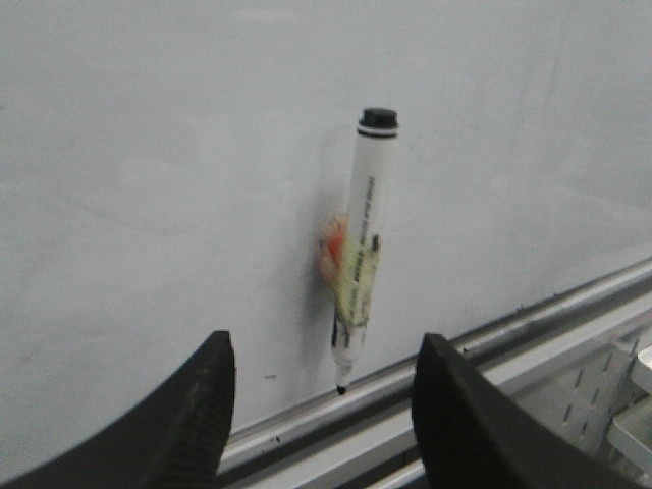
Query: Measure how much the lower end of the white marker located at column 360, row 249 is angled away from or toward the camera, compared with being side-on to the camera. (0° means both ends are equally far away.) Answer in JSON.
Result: {"direction": "away", "degrees": 30}
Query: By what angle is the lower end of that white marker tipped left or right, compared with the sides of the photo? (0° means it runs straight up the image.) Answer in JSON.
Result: {"direction": "left", "degrees": 8}
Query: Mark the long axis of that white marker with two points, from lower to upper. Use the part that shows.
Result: column 339, row 393 and column 380, row 108
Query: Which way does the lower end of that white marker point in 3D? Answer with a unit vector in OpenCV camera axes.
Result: (-0.09, 0.88, 0.46)
